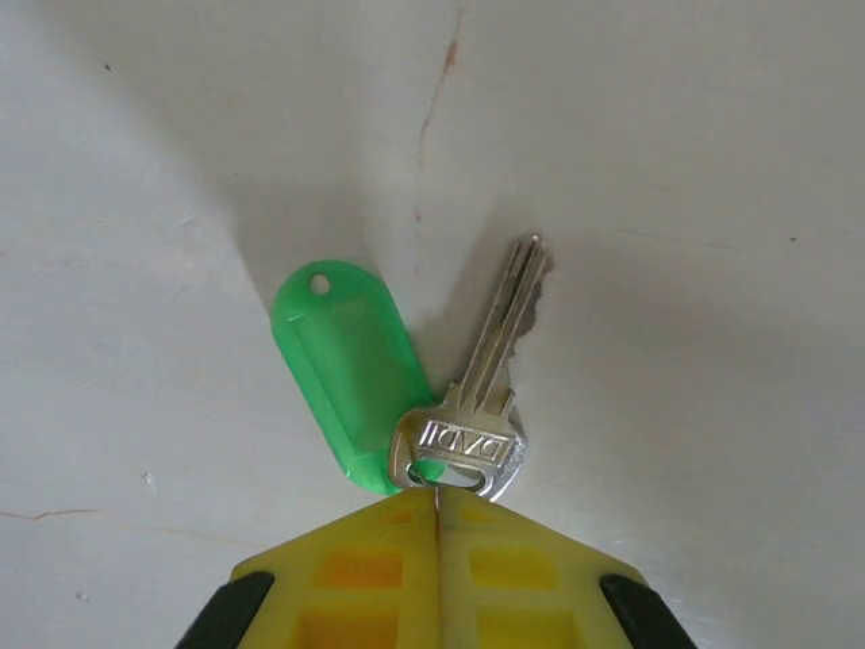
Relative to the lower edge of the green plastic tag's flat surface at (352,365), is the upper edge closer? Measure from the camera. Yes
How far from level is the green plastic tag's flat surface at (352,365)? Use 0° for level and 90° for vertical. 4°
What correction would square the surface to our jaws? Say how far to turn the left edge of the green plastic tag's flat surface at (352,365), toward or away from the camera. Turn it 4° toward the camera
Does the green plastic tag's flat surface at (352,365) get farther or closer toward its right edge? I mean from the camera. Closer
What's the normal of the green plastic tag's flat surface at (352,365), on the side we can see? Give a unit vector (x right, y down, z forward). [-0.07, 0.38, -0.92]
